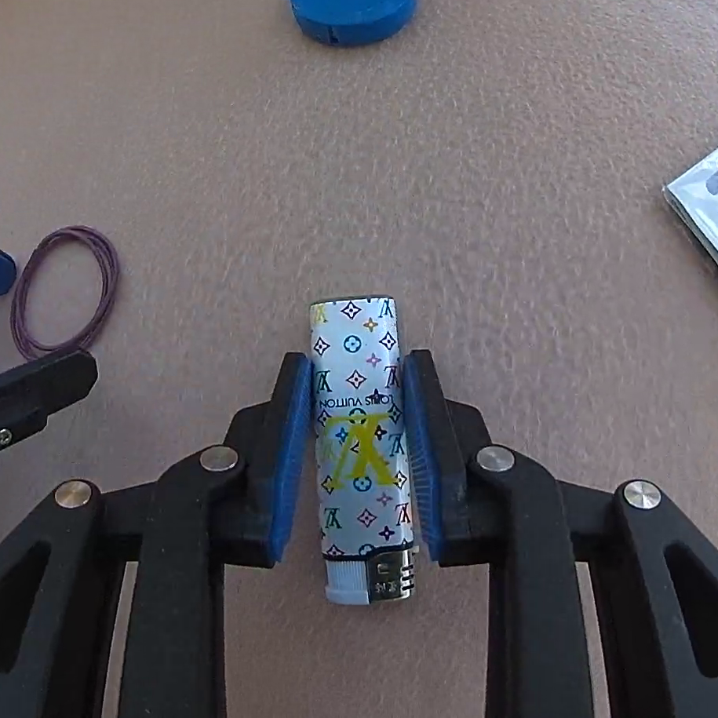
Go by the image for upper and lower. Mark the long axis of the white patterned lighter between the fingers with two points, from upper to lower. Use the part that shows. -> <350, 298> and <373, 604>
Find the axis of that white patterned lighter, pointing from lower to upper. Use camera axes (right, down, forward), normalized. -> x=-0.07, y=-0.99, z=0.12
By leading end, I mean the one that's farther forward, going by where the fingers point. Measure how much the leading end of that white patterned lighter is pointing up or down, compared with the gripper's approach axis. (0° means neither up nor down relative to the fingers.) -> Up by 54°
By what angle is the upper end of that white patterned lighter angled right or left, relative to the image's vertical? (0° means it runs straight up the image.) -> Left by 4°
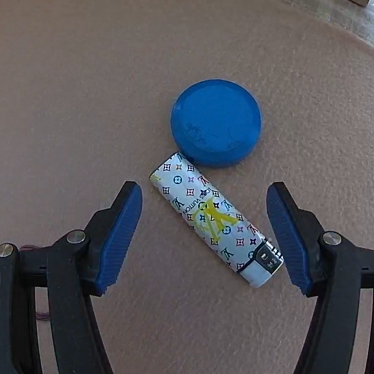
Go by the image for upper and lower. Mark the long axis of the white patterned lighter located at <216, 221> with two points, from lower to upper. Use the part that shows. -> <272, 275> and <163, 163>
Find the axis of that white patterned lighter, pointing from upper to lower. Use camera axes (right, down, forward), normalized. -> x=0.66, y=0.73, z=-0.17
